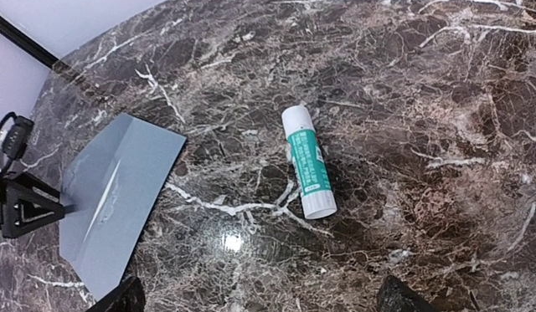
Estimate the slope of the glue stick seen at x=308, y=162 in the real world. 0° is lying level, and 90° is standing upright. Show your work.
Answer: Ends: upper x=292, y=106; lower x=322, y=217
Axis, lower to upper (right, down, forward): (-0.18, -0.88, 0.44)
Up: (-0.38, -0.36, -0.85)
Result: 1 deg.
